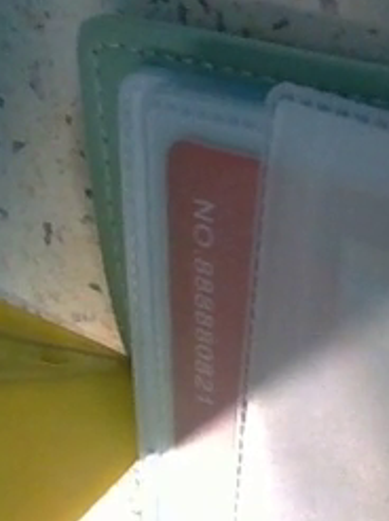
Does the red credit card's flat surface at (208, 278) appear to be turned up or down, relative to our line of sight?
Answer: down
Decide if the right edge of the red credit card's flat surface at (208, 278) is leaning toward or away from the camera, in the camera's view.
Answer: toward
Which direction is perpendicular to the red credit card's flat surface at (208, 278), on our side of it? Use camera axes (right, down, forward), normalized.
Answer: (-0.72, 0.31, -0.62)
